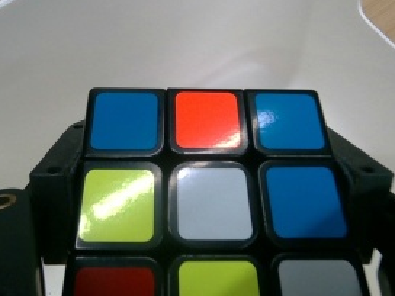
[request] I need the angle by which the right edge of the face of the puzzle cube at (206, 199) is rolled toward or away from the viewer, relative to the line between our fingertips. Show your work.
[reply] Normal (right, down, forward): (0.10, -0.41, -0.91)
Line between the fingertips: (0.99, 0.00, 0.11)
Result: 0 degrees
